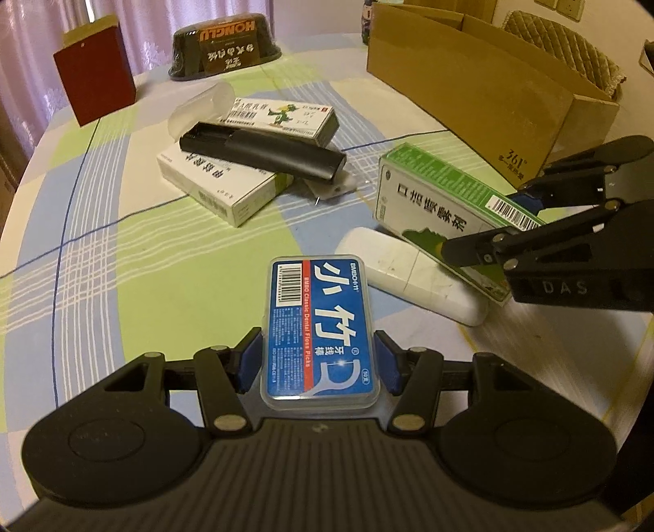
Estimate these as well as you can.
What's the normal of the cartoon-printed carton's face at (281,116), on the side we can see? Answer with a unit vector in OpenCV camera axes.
(-0.28, -0.30, -0.91)
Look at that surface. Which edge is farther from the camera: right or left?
left
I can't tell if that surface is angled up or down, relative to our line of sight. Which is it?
up
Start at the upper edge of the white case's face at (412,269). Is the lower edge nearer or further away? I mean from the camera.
nearer
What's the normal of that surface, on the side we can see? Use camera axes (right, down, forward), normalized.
(0.01, -0.56, -0.83)
